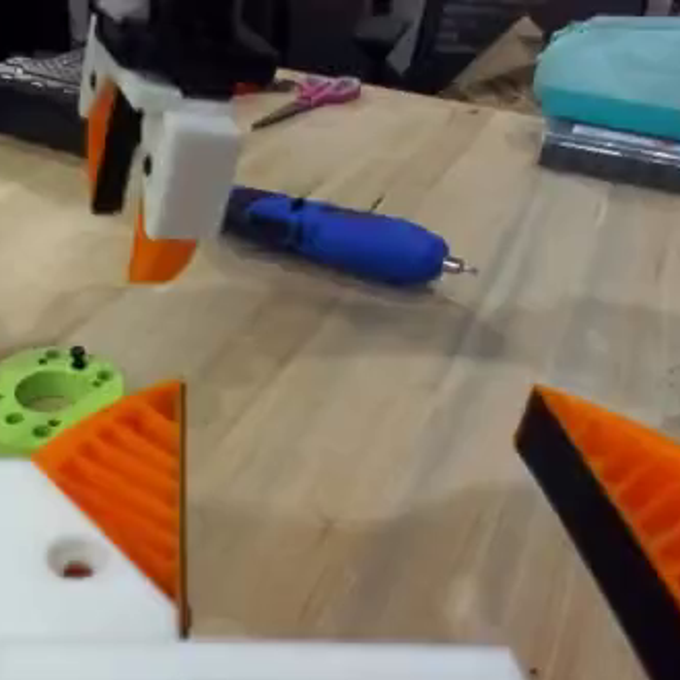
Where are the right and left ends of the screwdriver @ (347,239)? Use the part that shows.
(474,273) and (227,208)
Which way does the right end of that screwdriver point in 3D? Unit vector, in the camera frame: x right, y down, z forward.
(0.92, 0.31, -0.24)
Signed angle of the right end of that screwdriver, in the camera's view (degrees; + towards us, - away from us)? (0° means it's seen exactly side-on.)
16
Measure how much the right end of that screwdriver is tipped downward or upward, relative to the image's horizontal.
15° downward
